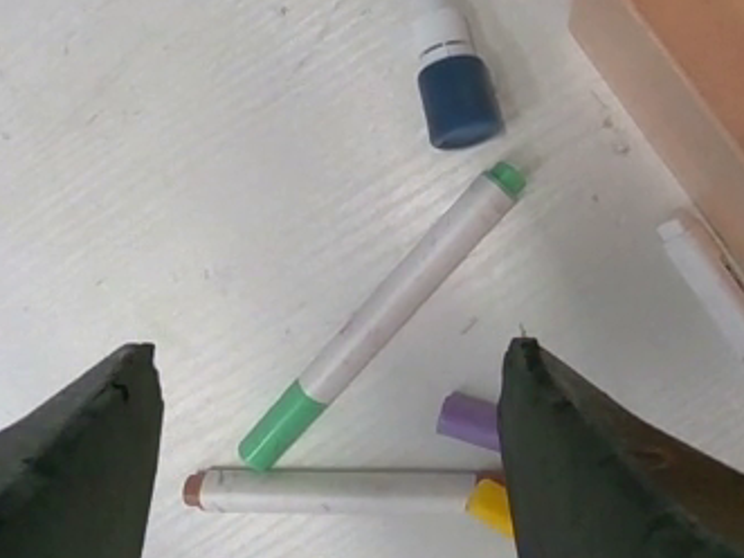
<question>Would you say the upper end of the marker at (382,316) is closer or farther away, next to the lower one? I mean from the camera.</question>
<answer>closer</answer>
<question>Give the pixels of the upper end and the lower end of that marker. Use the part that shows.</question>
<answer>(516,167) and (248,464)</answer>
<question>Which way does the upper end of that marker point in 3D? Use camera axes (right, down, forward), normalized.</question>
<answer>x=0.66, y=-0.74, z=-0.14</answer>
